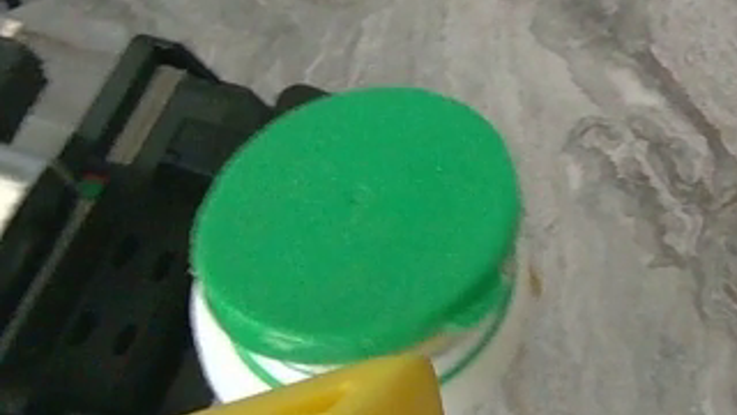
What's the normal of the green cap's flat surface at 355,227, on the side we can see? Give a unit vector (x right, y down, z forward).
x=-0.24, y=-0.49, z=-0.84

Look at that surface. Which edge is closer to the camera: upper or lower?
The lower edge.

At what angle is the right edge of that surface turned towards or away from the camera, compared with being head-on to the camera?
Towards the camera by 17 degrees.

